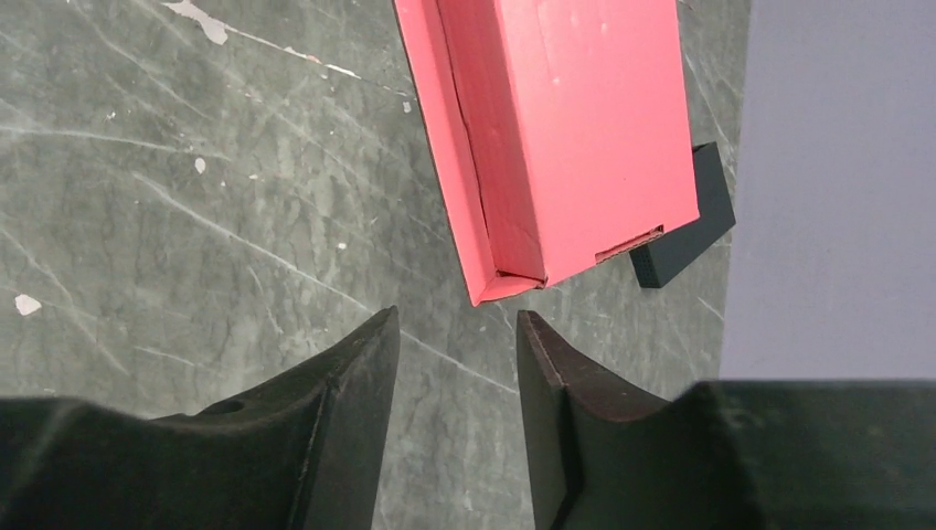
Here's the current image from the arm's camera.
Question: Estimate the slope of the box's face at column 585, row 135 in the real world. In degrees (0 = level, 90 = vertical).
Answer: 5 degrees

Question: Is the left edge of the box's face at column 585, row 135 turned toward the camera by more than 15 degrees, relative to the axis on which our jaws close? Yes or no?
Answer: yes

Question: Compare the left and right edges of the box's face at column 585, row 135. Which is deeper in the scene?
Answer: right

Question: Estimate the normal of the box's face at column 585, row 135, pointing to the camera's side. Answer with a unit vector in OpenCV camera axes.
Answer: x=0.50, y=0.09, z=-0.86

